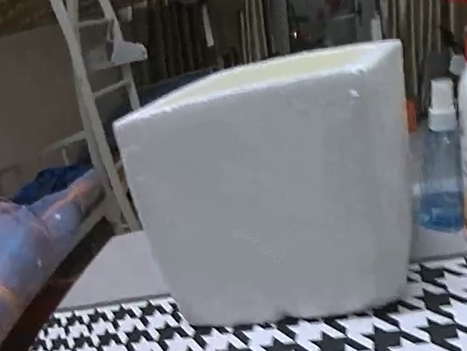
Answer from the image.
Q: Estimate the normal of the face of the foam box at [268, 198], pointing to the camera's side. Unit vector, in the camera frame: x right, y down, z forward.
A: (-0.37, 0.40, -0.84)
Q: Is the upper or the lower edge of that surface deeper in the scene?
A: lower
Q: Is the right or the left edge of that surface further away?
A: left
